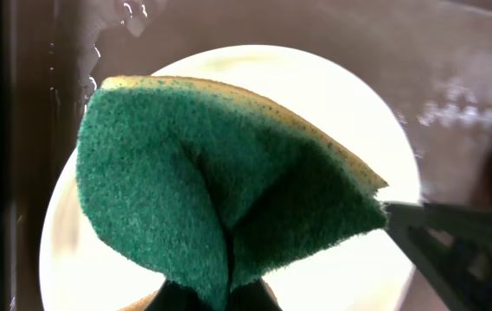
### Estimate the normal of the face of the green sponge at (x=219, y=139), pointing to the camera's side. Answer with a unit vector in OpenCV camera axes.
(0.09, 0.05, -0.99)

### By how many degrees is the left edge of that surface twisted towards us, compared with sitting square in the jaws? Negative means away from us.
-1

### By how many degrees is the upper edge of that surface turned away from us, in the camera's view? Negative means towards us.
0

